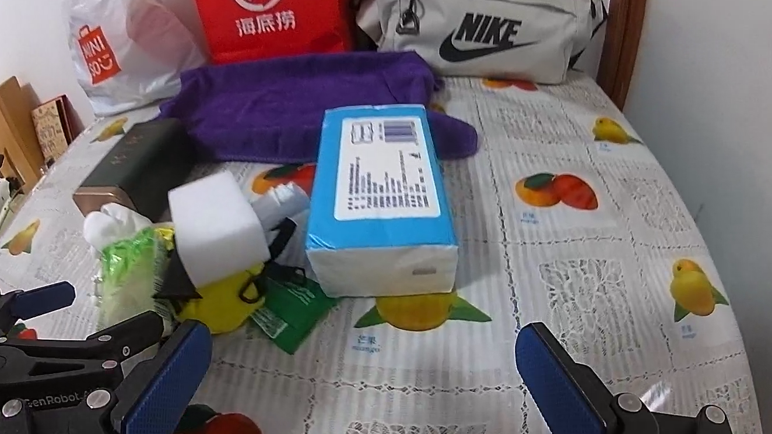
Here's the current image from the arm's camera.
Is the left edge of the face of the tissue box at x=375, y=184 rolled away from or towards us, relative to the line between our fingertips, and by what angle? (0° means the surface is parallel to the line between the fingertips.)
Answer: away by 4 degrees
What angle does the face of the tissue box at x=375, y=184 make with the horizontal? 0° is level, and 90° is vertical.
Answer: 3 degrees
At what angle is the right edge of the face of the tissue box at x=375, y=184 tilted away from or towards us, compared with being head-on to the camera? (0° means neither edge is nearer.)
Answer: towards by 4 degrees
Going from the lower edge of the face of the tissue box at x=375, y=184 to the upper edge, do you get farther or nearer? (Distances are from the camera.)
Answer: farther
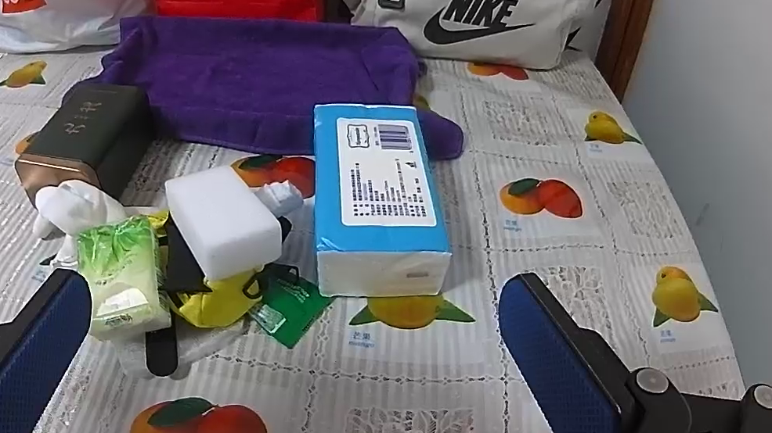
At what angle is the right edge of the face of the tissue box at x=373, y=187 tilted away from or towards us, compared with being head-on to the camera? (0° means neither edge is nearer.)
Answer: away by 9 degrees
